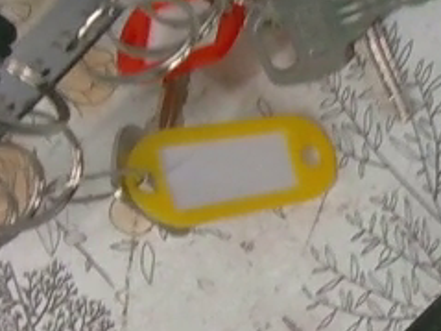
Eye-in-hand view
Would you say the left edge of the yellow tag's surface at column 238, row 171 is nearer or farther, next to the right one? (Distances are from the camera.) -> nearer
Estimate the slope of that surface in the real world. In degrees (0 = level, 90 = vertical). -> 51°
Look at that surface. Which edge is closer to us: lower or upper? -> lower
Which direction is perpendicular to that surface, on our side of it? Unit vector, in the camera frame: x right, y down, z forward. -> (0.39, -0.22, -0.89)
